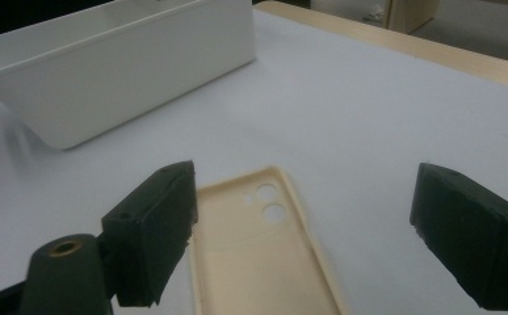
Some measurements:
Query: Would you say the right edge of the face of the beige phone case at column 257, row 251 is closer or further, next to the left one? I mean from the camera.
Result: closer
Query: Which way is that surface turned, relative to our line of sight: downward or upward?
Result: up
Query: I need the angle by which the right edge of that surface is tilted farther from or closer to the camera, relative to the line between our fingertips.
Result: closer by 7°
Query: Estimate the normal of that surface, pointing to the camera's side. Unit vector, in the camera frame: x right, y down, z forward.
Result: (-0.17, -0.69, -0.70)
